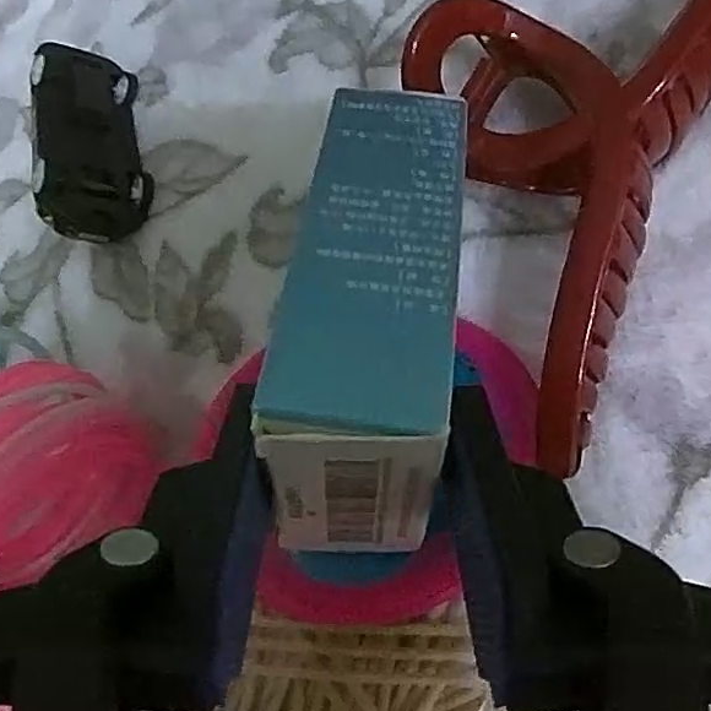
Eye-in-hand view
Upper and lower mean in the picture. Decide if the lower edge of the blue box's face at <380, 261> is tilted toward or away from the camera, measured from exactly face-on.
Toward.
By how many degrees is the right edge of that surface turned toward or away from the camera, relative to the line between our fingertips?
Toward by 2 degrees.
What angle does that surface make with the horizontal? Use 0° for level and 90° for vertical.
30 degrees.
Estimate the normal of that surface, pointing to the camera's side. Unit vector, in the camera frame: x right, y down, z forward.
[-0.02, -0.55, -0.83]
